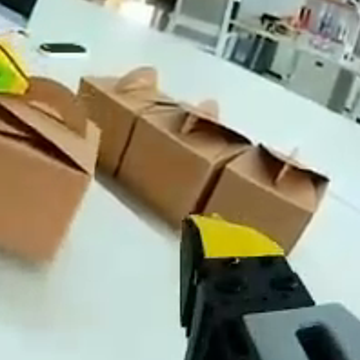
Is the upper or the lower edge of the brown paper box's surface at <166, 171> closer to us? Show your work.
Normal (right, down, forward): (-0.55, 0.21, -0.81)
Result: The upper edge

